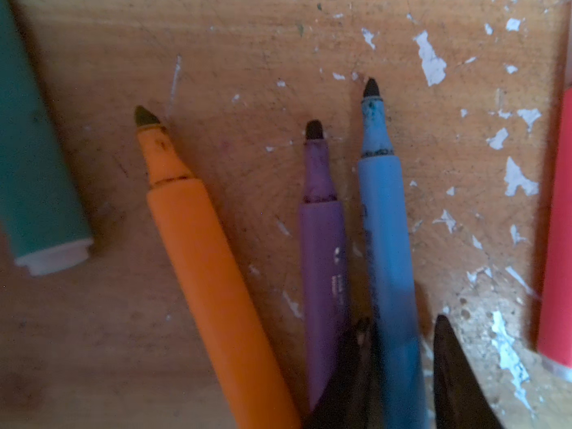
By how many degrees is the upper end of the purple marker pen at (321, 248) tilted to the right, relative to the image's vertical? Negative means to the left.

-2

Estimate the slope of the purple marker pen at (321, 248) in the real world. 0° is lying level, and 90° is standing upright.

5 degrees

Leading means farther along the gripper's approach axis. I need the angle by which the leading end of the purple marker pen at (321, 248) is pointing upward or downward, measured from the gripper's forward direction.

Upward by 56 degrees

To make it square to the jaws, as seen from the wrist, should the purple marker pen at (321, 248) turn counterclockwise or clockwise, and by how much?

Turn it clockwise by 4 degrees

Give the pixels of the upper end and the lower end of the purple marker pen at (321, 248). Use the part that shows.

(317, 120) and (326, 404)

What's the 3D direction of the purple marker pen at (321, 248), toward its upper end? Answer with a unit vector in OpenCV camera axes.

(-0.04, -1.00, 0.02)

